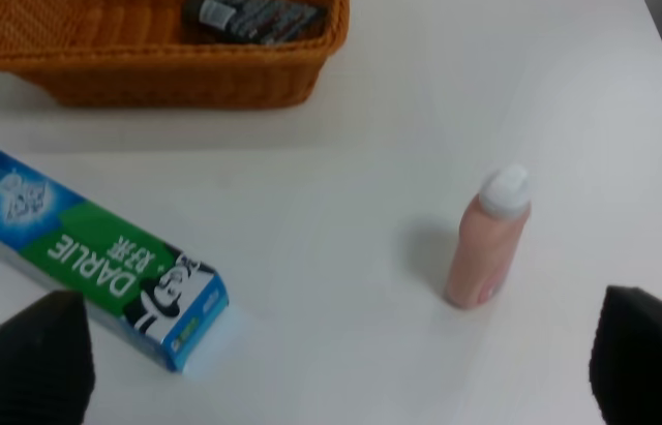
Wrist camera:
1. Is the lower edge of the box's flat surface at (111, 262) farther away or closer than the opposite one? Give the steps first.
Normal (right, down, forward): (-0.04, -0.56, -0.83)
Result: closer
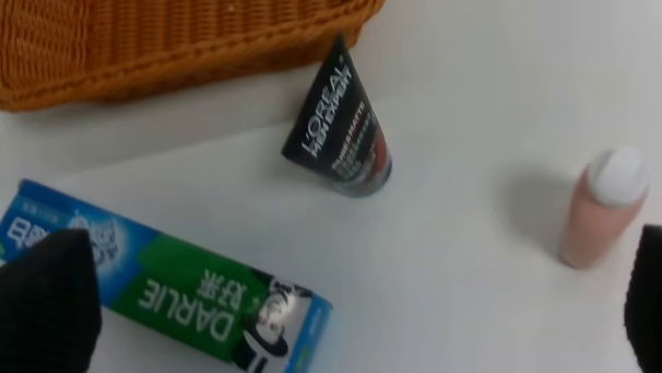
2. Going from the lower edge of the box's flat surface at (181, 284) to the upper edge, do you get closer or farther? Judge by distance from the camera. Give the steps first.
Normal (right, down, forward): (-0.24, -0.29, -0.93)
Result: farther
